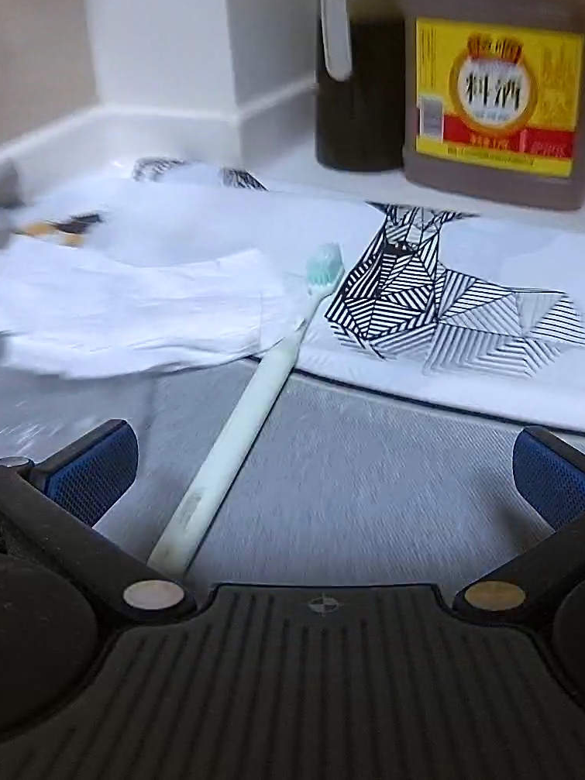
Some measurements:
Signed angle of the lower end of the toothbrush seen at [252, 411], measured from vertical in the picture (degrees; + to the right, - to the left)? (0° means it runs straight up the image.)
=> -29
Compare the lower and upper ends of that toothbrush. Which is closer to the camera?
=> lower
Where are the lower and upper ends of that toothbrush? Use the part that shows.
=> [162, 572] and [344, 249]
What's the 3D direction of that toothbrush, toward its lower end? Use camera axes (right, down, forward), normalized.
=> [-0.33, 0.65, -0.68]
